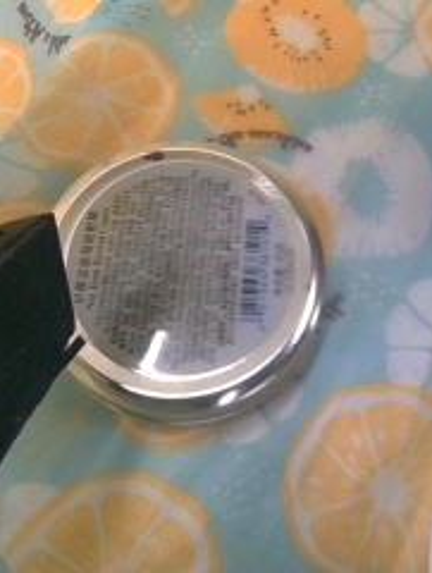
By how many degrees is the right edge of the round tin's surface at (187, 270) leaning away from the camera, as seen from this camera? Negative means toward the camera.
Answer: -5
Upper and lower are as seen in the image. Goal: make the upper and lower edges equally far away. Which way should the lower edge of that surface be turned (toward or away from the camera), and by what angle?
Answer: Turn it 19 degrees away from the camera.
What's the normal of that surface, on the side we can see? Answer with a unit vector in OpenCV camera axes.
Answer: (-0.02, -0.30, -0.95)
